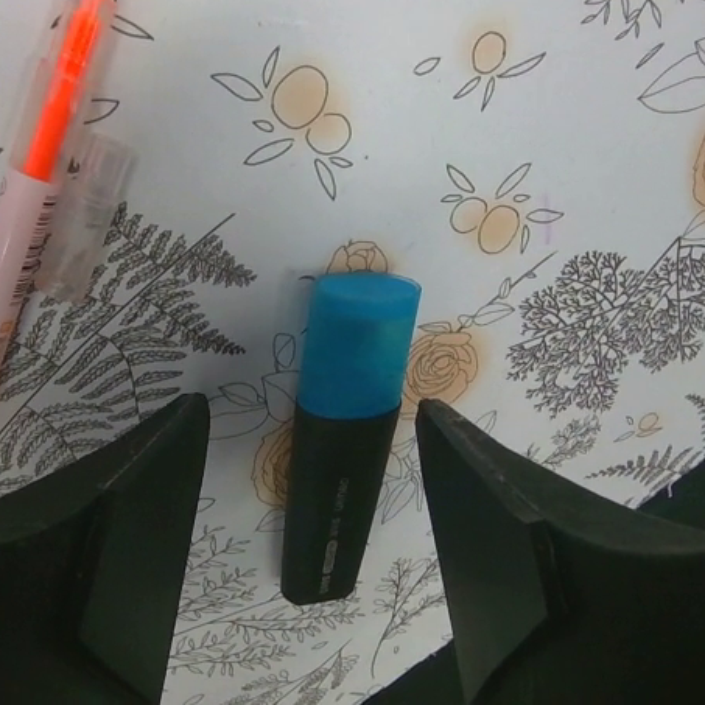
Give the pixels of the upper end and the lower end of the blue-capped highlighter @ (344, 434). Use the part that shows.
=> (371, 272) and (314, 608)
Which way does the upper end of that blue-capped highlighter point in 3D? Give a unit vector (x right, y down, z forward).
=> (0.14, -0.86, -0.49)
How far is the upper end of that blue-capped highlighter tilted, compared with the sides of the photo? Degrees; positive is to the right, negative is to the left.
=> 10
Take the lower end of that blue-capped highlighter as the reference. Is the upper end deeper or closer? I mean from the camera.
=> closer
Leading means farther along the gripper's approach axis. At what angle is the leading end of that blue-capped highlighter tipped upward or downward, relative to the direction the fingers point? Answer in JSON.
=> {"direction": "up", "degrees": 68}
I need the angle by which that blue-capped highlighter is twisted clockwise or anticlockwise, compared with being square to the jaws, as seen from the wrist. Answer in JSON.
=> {"direction": "clockwise", "degrees": 7}
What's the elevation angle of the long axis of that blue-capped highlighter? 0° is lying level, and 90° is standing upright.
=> 1°
